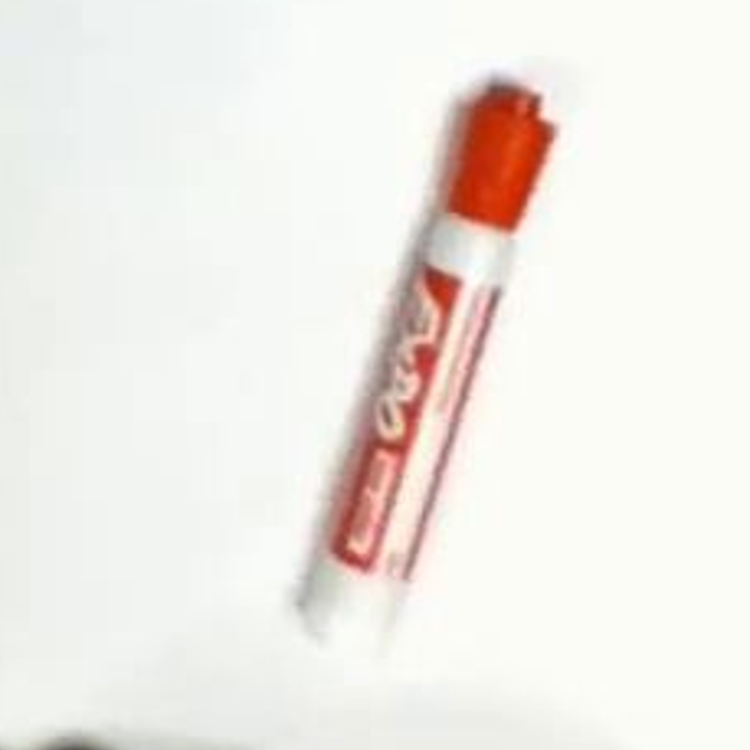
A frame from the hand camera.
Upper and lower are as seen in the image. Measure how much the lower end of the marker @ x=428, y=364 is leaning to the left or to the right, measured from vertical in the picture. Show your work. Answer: Ends: lower x=337, y=647; upper x=518, y=85
Result: 18 degrees to the left
